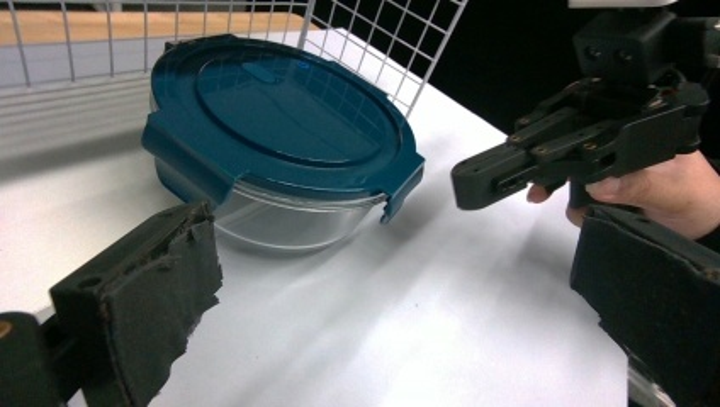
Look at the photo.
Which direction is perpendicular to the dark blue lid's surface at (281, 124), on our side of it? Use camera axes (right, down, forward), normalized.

[0.36, -0.67, -0.66]

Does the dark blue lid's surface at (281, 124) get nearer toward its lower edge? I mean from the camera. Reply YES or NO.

YES

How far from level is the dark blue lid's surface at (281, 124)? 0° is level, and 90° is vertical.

3°

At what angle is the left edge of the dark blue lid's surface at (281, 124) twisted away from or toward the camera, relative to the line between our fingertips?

21° toward

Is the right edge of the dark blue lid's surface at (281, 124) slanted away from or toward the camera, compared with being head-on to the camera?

away

